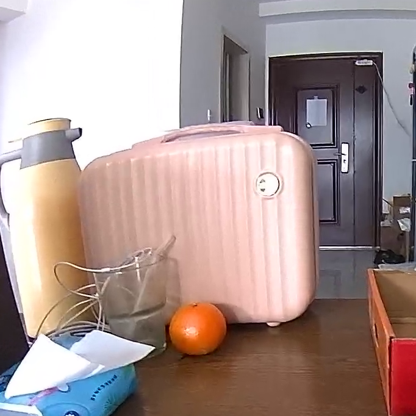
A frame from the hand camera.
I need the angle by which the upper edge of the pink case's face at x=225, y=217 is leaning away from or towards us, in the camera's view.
Towards us by 8°.
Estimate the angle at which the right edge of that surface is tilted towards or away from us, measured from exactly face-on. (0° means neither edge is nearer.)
Towards us by 14°.
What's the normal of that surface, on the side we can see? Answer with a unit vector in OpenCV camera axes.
[-0.28, 0.12, -0.95]
